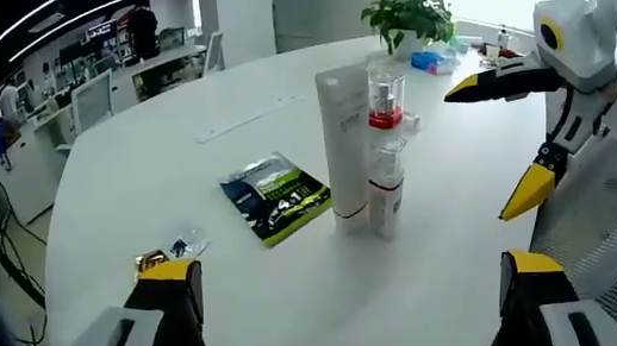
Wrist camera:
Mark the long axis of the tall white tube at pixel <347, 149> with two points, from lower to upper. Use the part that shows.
<351, 232> and <343, 67>
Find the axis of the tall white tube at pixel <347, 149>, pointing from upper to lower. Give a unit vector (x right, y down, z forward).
x=0.13, y=0.81, z=0.58
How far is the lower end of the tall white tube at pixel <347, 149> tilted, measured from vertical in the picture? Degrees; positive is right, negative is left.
3
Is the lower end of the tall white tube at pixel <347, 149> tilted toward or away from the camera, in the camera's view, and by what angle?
Away from the camera by 35°
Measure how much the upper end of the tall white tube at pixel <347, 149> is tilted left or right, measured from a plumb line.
Left by 1°
